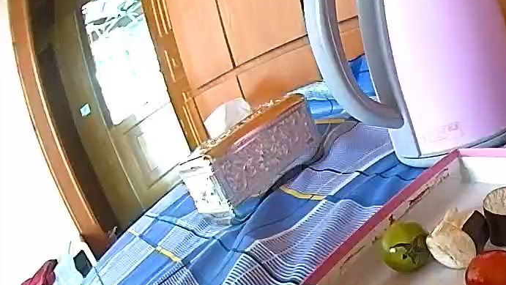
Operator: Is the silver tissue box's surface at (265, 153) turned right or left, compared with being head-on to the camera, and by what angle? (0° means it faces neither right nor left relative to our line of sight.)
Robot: right by 29°
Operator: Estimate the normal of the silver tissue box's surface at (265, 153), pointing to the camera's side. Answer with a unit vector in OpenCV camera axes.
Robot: [0.46, -0.10, -0.88]
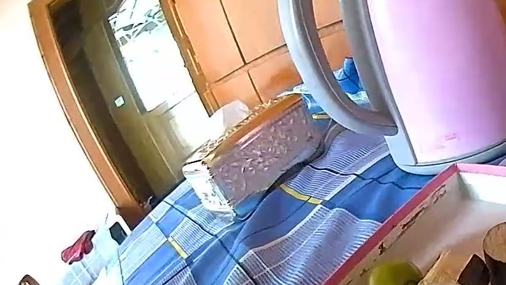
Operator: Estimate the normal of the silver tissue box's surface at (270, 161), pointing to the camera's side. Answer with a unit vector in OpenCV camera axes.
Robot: [0.41, -0.06, -0.91]
